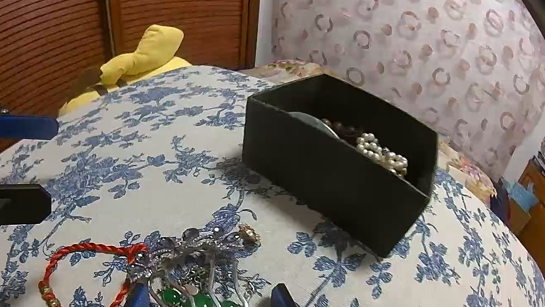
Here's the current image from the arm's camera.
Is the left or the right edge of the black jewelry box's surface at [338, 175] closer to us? Right
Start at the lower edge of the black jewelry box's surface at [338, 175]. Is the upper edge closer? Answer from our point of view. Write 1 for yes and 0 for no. 1
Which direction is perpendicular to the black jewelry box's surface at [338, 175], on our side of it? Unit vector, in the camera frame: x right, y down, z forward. [-0.58, 0.39, -0.71]
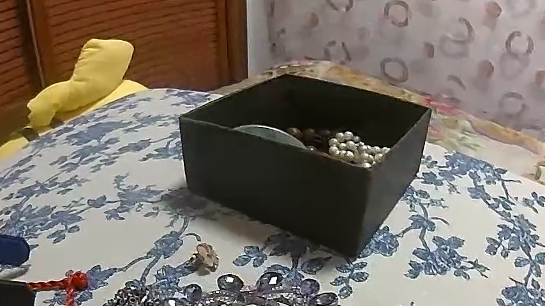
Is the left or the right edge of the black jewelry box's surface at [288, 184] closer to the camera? Right
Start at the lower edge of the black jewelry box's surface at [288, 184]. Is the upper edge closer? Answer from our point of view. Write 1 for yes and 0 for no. 1
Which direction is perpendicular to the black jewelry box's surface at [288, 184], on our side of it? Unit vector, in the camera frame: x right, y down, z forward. [-0.56, 0.38, -0.74]
